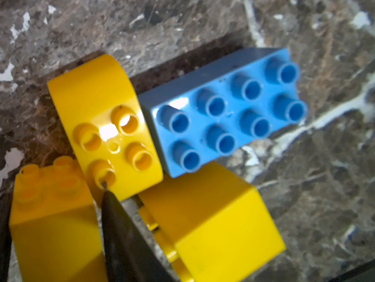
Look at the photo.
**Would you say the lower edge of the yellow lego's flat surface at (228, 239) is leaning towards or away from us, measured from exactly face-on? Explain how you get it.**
Normal (right, down, forward): [0.57, 0.30, -0.77]
Result: away

